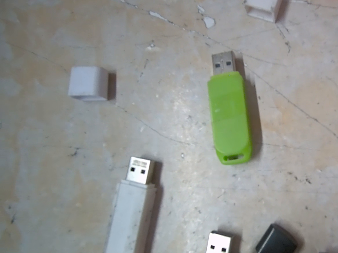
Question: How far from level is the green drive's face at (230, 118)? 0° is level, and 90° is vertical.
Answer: 1°

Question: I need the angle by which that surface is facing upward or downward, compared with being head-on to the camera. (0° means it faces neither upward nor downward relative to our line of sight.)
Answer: Up by 15°

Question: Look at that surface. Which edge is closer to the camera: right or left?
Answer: Right

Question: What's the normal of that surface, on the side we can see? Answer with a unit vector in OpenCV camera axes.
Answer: (-0.54, -0.20, -0.82)

